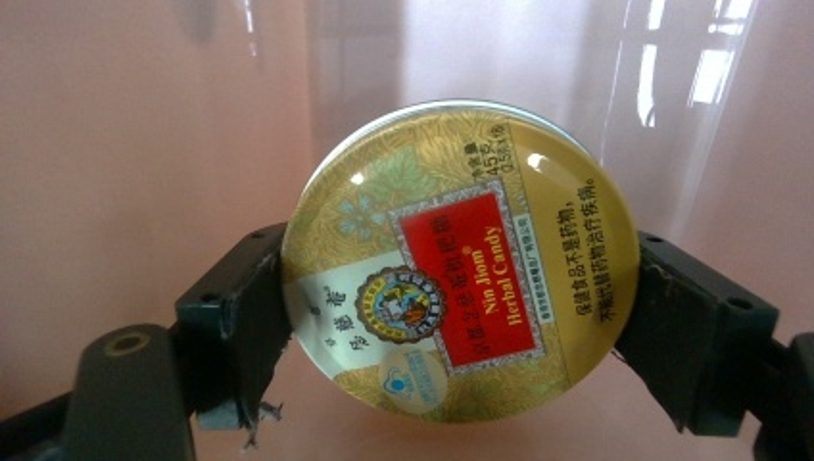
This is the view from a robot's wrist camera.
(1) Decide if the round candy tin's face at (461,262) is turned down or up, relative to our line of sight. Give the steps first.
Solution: Normal (right, down, forward): [-0.04, 0.32, -0.95]
Result: down
